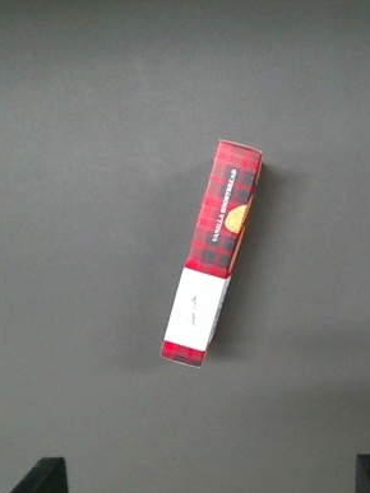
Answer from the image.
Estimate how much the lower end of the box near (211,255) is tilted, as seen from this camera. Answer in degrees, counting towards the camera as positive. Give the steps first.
Ends: lower (180,363); upper (244,145)
Axis, upper to lower (right, down, forward): x=-0.27, y=0.95, z=0.12
Result: -7

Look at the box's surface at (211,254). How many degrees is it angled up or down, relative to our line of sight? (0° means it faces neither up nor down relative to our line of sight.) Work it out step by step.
Normal (right, down, forward): x=-0.13, y=0.10, z=-0.99
Result: Down by 6°.

